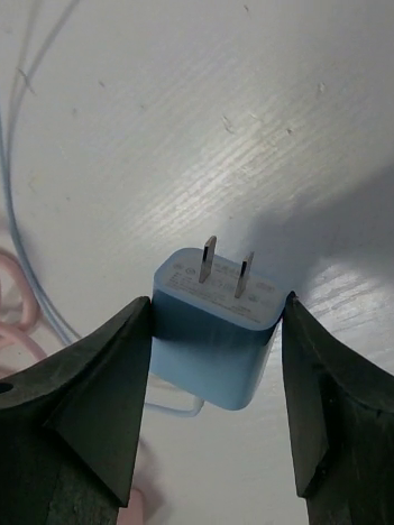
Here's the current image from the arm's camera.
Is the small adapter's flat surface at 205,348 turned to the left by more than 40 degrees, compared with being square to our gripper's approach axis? no
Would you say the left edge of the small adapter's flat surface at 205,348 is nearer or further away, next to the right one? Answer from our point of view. further away
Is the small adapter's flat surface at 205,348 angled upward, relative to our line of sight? no
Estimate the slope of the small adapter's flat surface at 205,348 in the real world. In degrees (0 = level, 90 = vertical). 12 degrees
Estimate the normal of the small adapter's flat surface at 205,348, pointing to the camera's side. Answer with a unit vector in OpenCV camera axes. x=-0.38, y=0.53, z=-0.76
